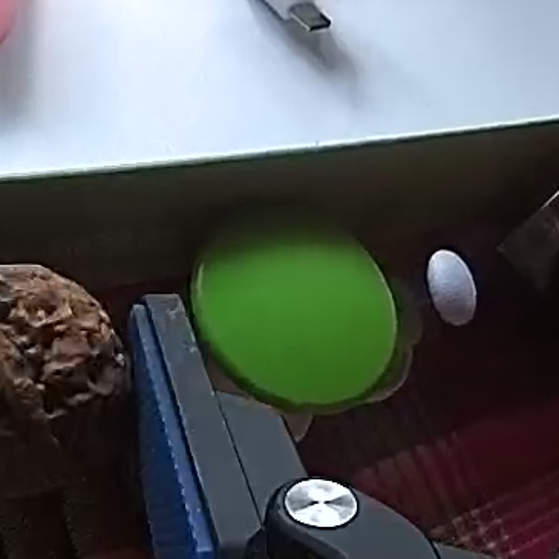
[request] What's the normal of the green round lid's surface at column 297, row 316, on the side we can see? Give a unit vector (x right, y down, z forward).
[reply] x=0.41, y=-0.48, z=-0.77
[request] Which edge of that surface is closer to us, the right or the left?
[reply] The left edge
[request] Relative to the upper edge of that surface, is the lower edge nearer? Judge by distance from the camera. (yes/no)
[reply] Yes
